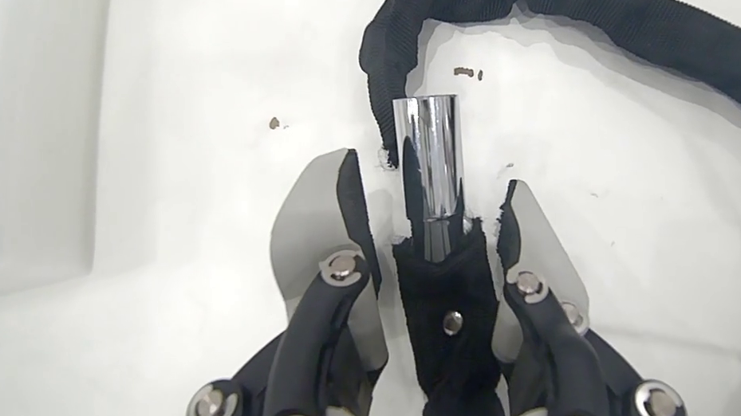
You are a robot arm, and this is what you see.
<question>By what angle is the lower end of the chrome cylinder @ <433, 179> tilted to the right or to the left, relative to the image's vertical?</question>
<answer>right by 4 degrees</answer>
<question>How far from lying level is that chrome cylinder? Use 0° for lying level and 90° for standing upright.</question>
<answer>19 degrees</answer>
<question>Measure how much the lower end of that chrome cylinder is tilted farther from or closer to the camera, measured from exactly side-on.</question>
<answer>farther by 2 degrees</answer>
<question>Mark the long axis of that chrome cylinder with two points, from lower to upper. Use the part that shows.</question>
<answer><439, 261> and <427, 96></answer>
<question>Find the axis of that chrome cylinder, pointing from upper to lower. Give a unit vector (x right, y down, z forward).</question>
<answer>[0.09, 0.99, 0.09]</answer>
